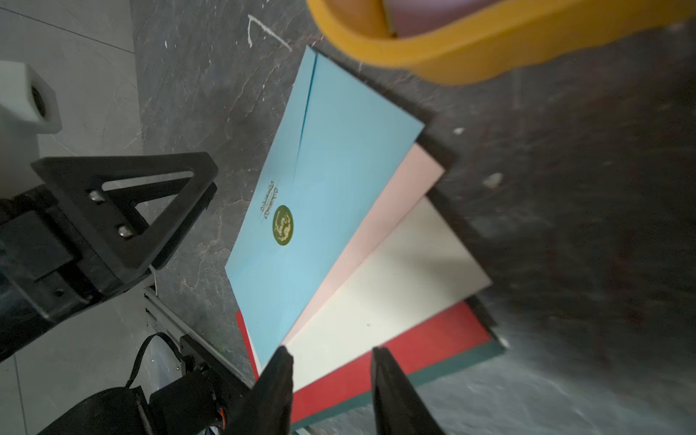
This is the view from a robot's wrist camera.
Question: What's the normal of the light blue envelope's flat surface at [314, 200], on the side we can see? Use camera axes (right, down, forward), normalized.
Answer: [-0.59, 0.06, -0.81]

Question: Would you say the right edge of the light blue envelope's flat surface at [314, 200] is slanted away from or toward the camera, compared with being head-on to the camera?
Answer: toward

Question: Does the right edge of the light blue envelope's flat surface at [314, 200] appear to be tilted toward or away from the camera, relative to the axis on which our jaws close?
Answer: toward

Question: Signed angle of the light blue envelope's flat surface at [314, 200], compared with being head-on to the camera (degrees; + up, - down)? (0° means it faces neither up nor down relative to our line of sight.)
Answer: -1

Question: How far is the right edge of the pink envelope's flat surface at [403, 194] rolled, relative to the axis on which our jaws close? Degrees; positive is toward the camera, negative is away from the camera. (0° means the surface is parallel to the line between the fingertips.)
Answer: 38

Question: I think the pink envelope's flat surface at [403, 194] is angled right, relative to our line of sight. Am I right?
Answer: no

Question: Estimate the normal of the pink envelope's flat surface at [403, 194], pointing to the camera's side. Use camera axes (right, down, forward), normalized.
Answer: [-0.58, 0.16, -0.80]

